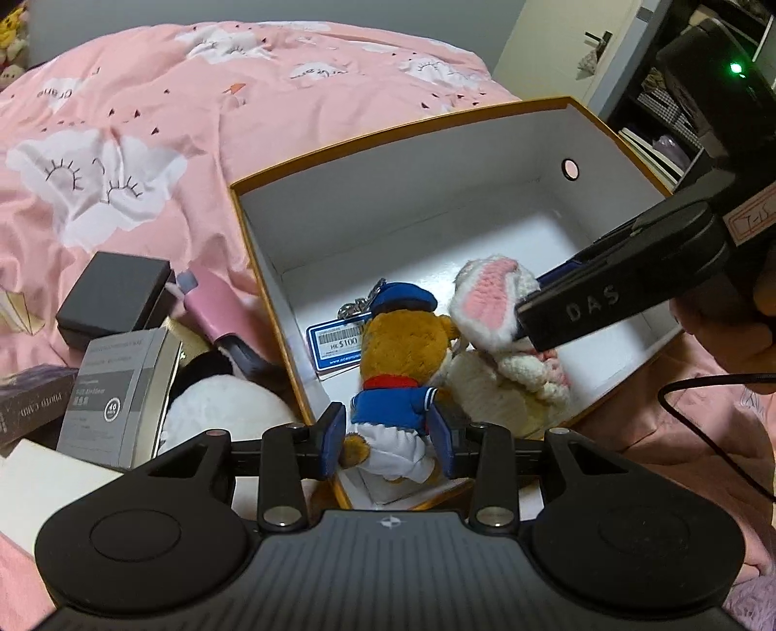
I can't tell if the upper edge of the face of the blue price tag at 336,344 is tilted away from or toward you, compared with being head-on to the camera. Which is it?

Away

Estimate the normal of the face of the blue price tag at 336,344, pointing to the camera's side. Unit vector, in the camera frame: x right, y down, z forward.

(-0.06, -0.44, -0.90)

